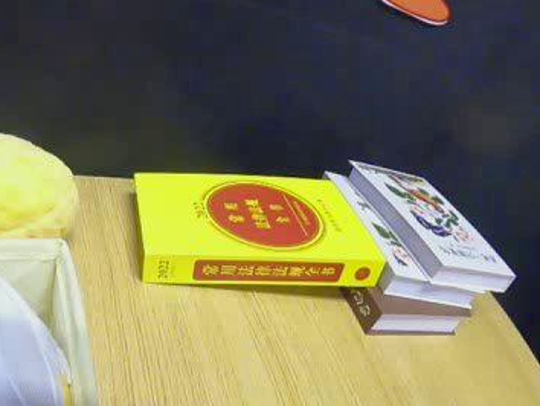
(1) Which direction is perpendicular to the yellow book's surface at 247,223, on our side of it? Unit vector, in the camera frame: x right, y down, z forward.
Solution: x=0.19, y=-0.83, z=-0.53
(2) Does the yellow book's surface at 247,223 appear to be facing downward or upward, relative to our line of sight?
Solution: up
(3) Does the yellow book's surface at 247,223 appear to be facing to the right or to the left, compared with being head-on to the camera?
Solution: right
